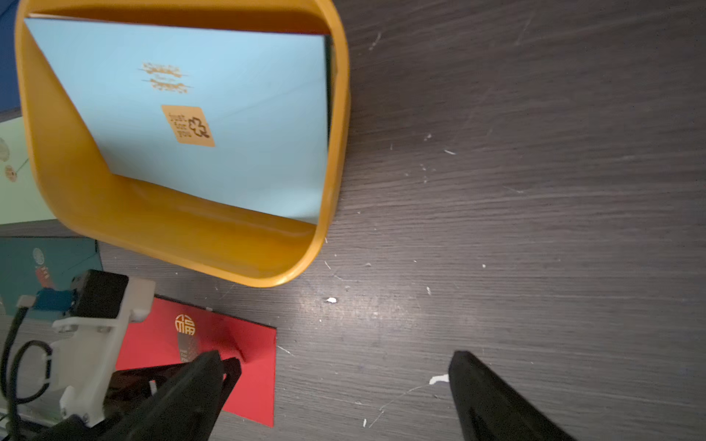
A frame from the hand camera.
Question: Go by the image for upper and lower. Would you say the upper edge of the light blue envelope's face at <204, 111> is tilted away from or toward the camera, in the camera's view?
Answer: toward

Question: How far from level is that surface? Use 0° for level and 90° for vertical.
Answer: 25°

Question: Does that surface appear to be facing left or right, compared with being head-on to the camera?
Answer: left

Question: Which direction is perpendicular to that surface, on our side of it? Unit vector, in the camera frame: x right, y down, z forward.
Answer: (-0.24, 0.58, -0.78)

